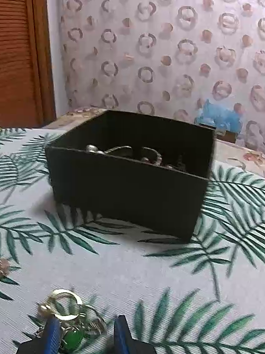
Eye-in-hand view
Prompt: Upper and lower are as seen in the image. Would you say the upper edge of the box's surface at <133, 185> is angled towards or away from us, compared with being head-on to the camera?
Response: Towards

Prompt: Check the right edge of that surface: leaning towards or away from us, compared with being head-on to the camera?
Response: Towards

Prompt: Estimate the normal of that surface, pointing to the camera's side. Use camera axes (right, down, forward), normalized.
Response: (-0.33, 0.47, -0.82)

